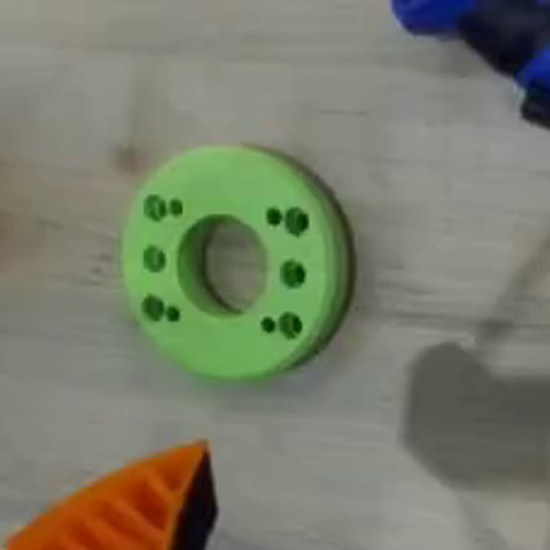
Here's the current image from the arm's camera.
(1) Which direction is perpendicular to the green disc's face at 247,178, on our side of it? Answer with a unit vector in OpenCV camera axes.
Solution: [-0.41, 0.03, -0.91]
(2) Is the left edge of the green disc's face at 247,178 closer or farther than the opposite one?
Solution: farther
